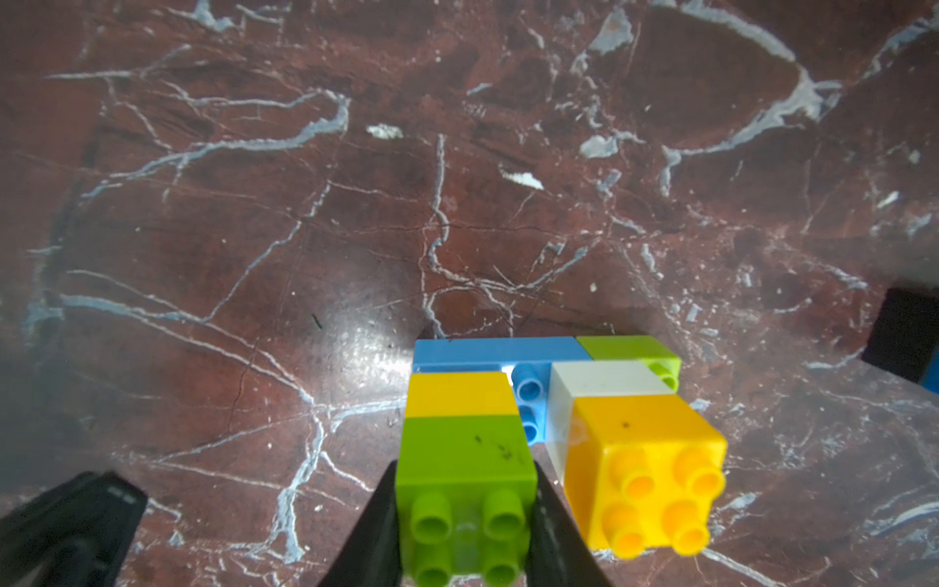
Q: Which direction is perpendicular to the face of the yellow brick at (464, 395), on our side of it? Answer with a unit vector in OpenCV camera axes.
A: (-0.01, -0.92, -0.38)
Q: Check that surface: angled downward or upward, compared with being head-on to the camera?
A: up
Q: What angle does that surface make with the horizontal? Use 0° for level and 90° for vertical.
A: 85°
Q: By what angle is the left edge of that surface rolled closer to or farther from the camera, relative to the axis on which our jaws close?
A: farther by 2°
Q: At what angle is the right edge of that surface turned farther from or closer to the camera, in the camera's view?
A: closer by 2°
